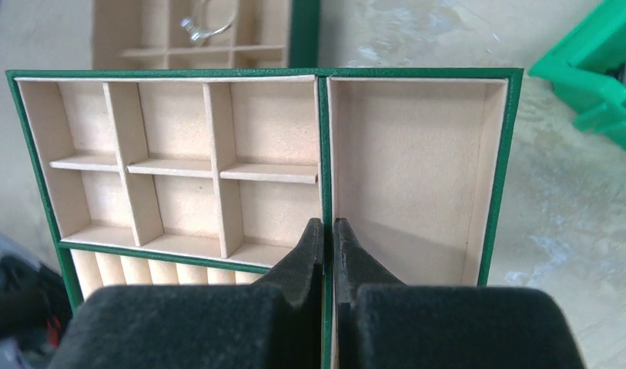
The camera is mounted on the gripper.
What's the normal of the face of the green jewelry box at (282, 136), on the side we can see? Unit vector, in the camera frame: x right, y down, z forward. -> (-0.20, 0.26, -0.94)
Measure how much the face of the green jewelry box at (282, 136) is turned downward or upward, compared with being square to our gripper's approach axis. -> 35 degrees up.
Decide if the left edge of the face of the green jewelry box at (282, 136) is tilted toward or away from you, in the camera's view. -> Away.
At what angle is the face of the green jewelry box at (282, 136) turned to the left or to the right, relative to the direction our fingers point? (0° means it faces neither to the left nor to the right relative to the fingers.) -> 10 degrees left.
